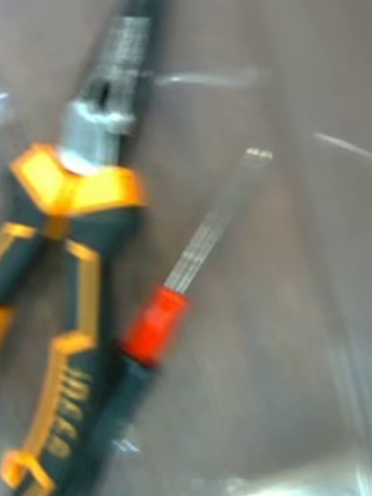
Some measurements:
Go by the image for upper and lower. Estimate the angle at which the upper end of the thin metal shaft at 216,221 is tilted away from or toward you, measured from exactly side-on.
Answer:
toward me by 5 deg
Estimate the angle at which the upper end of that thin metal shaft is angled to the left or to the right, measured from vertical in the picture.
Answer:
to the right by 33 deg
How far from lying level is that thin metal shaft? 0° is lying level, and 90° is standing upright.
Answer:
0 deg
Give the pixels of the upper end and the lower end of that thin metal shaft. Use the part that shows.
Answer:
263,148 and 172,290
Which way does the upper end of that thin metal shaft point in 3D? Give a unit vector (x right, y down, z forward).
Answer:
[0.53, -0.84, -0.16]
